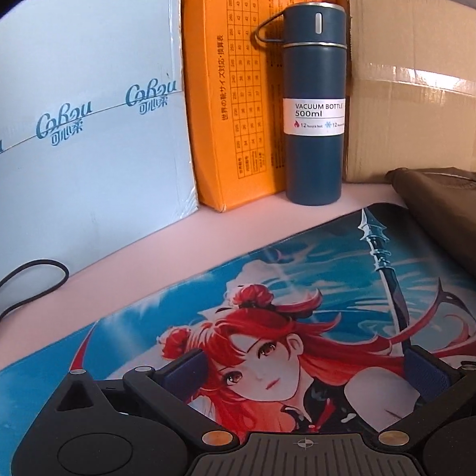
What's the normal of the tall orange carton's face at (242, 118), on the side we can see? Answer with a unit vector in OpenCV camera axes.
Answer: x=0.57, y=0.29, z=-0.77
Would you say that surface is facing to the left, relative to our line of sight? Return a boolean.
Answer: false
